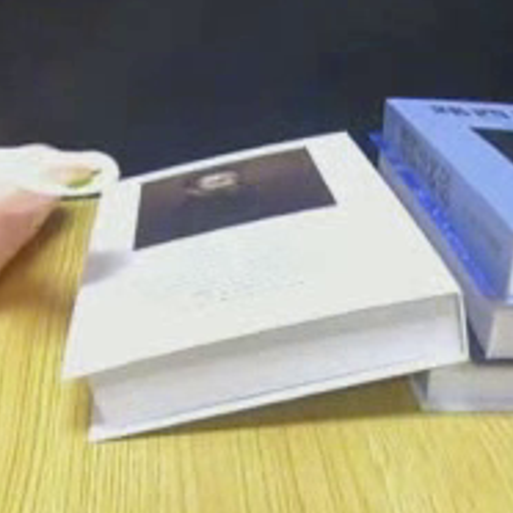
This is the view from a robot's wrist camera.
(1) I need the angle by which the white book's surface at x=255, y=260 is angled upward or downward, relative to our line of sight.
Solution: 63 deg upward.
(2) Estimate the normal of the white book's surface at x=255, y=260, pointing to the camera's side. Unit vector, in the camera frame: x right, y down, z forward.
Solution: x=-0.25, y=-0.86, z=-0.44
